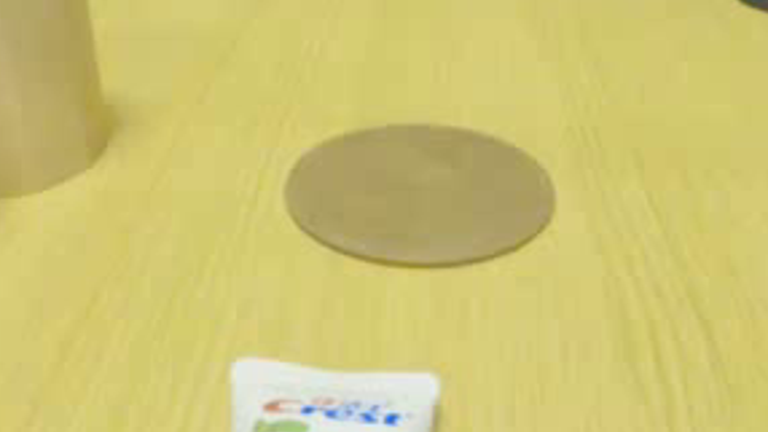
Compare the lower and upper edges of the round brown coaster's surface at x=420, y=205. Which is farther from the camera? upper
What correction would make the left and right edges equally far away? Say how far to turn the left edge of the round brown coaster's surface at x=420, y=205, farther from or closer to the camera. turn it 4 degrees farther from the camera
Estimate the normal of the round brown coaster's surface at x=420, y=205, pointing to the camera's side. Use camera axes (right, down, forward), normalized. [0.01, -0.81, -0.59]
